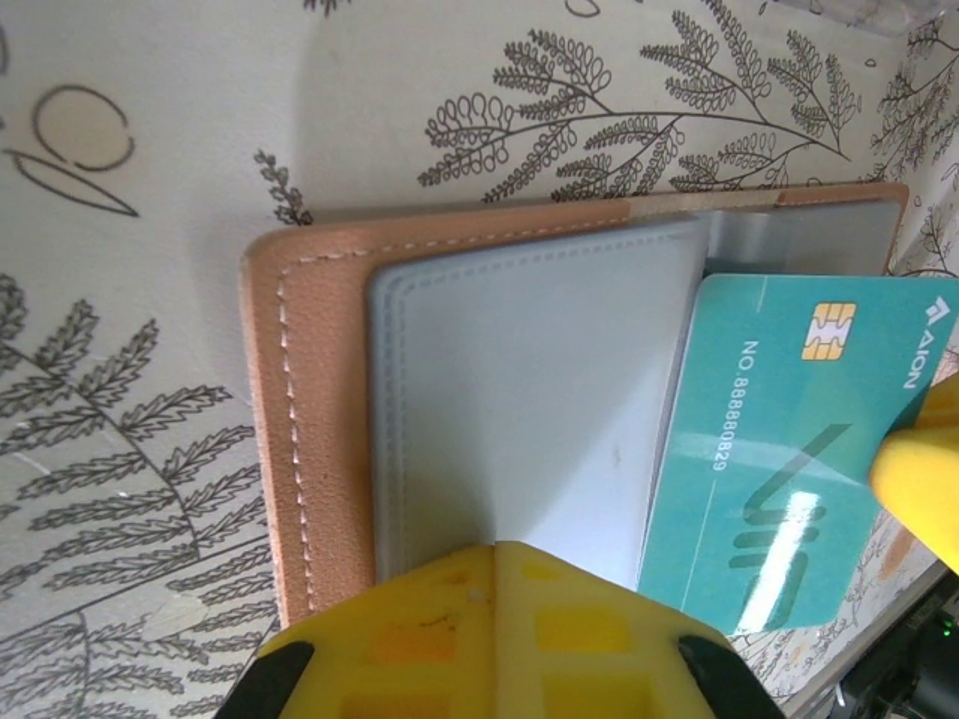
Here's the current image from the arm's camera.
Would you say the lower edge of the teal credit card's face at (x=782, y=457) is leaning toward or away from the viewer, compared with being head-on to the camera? away
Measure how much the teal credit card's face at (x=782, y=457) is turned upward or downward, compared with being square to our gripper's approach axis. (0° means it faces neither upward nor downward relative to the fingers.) 3 degrees up
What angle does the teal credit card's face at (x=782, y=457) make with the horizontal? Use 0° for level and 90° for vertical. 26 degrees
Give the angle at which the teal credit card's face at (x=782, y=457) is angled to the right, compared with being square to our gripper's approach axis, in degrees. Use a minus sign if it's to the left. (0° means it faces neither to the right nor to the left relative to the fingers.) 9
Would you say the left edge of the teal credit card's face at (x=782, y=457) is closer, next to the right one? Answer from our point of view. yes
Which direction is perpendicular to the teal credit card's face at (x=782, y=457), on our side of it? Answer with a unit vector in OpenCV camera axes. (0.14, 0.39, -0.91)
